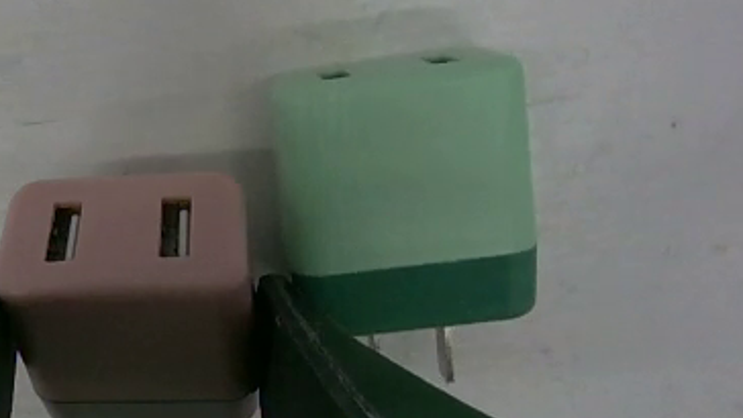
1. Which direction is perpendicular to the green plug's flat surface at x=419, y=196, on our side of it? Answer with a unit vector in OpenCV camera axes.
x=0.16, y=0.22, z=-0.96
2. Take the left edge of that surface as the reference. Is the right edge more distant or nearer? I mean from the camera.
More distant.
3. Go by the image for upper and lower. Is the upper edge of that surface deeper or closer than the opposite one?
Closer.
